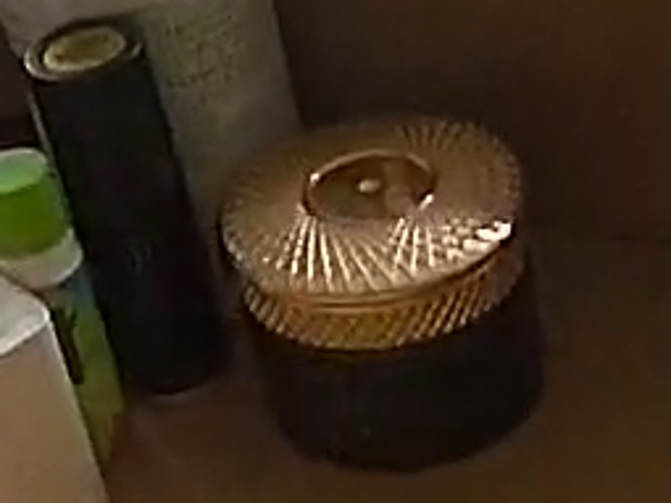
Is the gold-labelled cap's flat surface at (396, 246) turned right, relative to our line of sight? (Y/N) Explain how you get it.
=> Normal (right, down, forward): (-0.19, -0.75, -0.64)
Result: N
